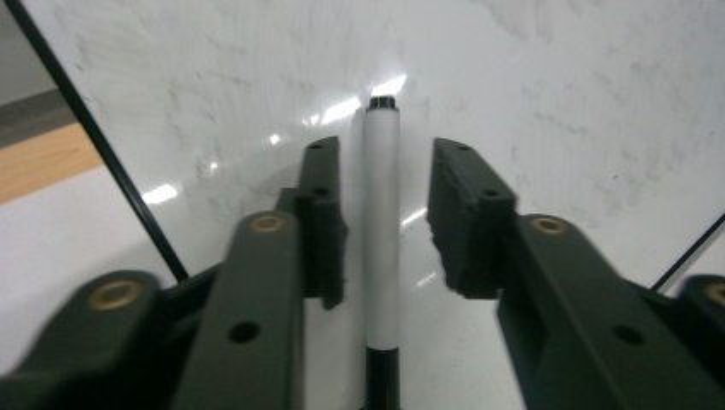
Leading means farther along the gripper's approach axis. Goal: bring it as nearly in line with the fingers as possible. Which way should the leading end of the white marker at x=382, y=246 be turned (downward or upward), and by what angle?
Turn it 71° downward.
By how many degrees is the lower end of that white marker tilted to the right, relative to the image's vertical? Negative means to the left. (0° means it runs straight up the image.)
0
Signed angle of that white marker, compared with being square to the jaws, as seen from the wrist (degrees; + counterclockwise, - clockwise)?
0
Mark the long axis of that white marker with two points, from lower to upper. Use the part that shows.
x=381, y=409 and x=382, y=96
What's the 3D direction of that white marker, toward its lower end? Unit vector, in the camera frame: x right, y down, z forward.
(0.00, 1.00, -0.03)
